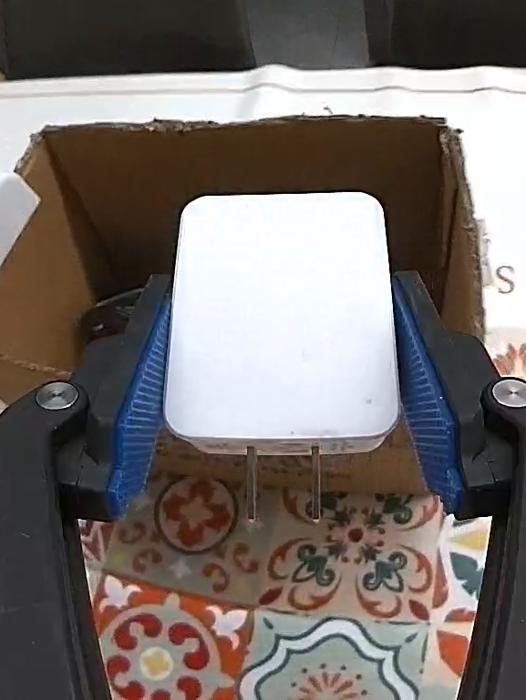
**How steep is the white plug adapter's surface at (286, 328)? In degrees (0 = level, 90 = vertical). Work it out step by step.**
Normal (right, down, forward): (-0.12, -0.28, -0.95)
Up: (-0.17, -0.47, -0.86)
Result: 13 deg

